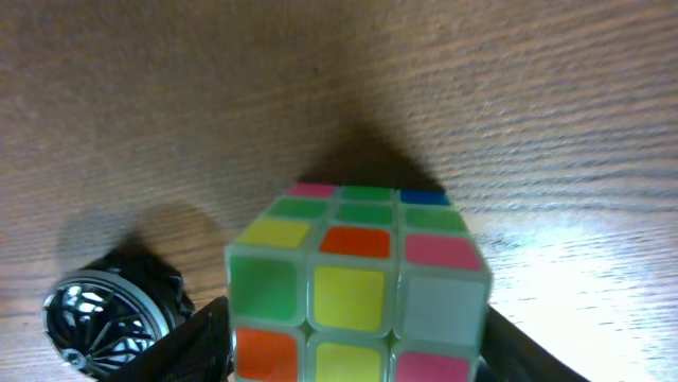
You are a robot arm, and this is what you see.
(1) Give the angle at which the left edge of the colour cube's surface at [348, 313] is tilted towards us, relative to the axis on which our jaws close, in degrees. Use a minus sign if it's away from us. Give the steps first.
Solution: Normal (right, down, forward): x=-0.14, y=0.17, z=-0.98
Line between the fingertips: x=1.00, y=0.01, z=0.00
Result: -8
